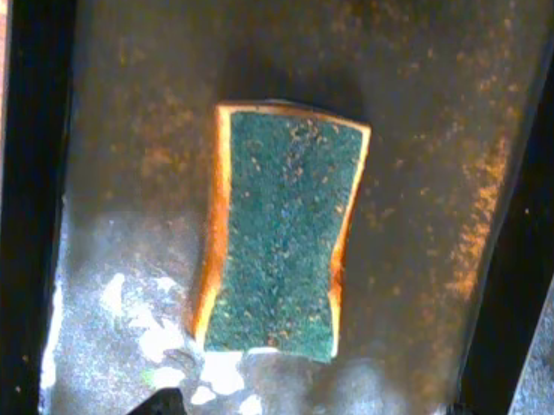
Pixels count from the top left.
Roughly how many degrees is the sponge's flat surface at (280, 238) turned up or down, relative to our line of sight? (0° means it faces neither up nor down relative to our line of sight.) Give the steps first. Normal (right, down, forward): x=0.03, y=0.18, z=-0.98
Result: 14° down
